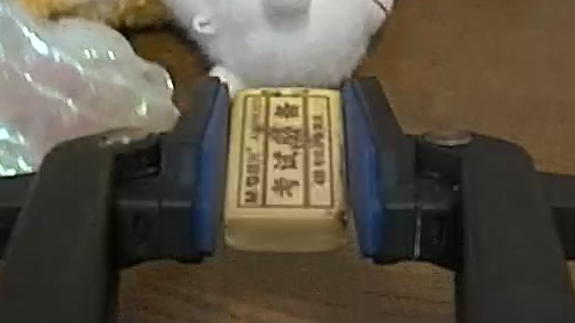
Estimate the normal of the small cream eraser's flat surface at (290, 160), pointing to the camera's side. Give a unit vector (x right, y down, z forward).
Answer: (0.06, -0.49, -0.87)
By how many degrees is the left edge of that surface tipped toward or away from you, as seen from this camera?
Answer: 4 degrees toward
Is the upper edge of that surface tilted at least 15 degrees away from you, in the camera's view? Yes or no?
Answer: yes
